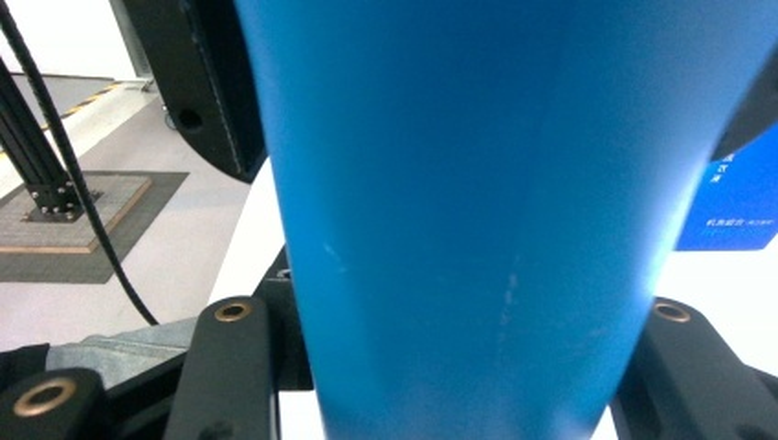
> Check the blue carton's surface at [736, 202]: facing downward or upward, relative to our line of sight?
down
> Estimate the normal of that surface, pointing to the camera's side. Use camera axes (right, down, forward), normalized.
x=0.02, y=0.64, z=-0.77
